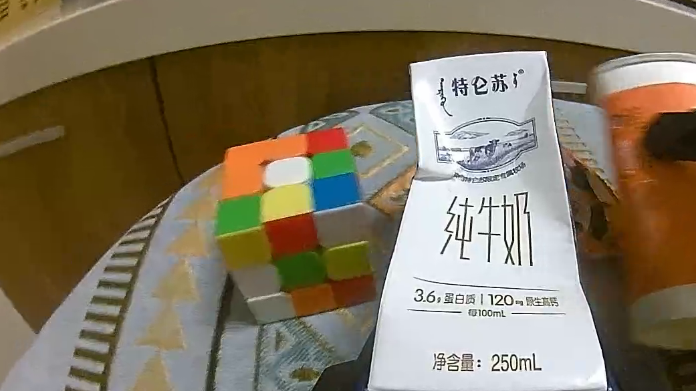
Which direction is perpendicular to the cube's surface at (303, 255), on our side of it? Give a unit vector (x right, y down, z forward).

[0.15, 0.60, -0.79]

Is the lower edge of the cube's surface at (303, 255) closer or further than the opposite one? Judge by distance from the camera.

further

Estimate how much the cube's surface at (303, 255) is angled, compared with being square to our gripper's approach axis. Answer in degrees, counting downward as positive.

29

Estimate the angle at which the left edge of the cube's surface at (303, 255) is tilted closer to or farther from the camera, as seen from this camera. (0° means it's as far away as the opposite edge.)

closer by 7°

